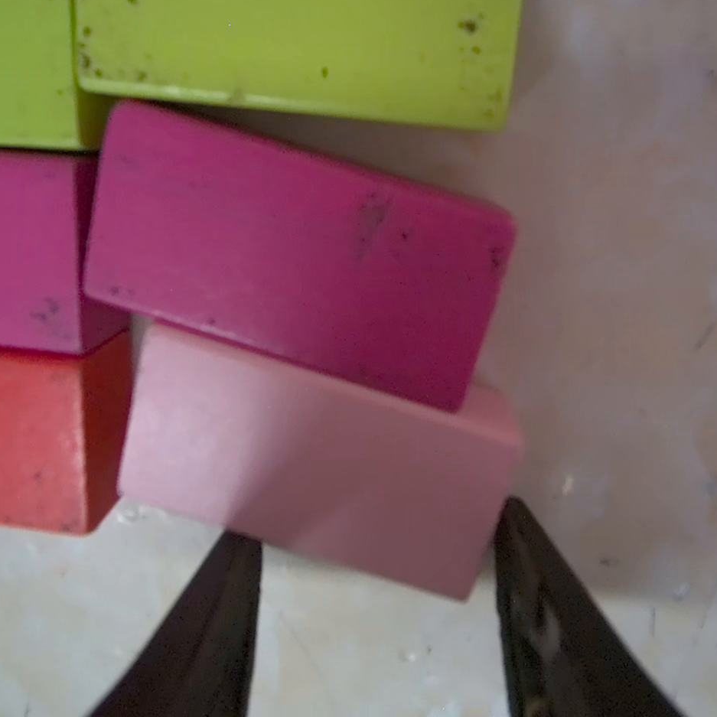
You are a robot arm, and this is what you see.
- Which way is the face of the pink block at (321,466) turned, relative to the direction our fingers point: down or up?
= up
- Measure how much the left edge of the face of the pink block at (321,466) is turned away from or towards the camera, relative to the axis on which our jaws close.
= away from the camera by 3°
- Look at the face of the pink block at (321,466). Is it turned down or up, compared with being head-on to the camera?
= down
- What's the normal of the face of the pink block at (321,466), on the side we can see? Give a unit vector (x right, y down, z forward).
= (-0.07, 0.40, -0.92)
